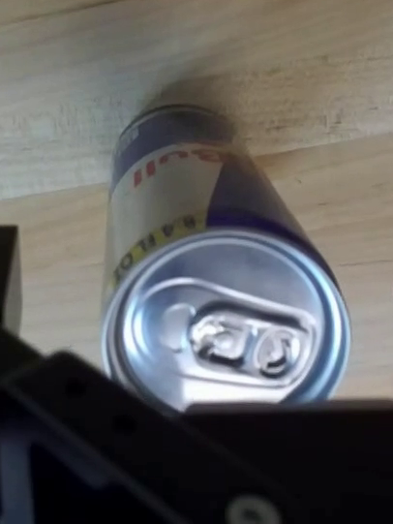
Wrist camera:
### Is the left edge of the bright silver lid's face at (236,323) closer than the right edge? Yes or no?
Yes.

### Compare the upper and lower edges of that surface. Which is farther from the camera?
The lower edge.

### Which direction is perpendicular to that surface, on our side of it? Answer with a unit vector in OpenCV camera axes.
[0.12, 0.36, -0.92]

